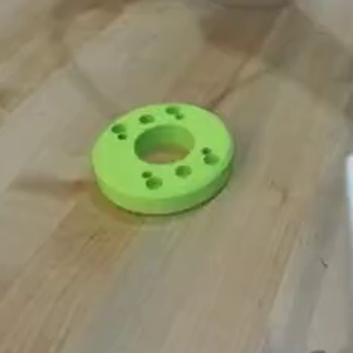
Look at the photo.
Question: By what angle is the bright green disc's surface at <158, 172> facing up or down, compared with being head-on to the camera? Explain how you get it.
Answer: Normal (right, down, forward): (-0.09, -0.68, -0.73)
Result: 43 degrees up

